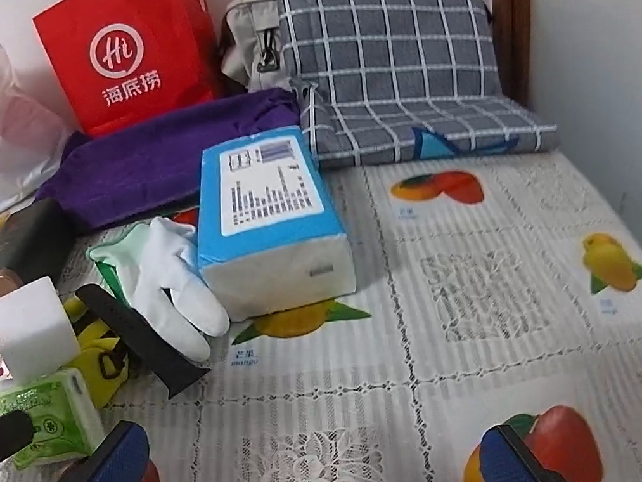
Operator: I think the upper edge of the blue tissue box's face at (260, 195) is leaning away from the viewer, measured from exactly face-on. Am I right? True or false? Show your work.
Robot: Normal (right, down, forward): (-0.13, -0.74, -0.66)
Result: true
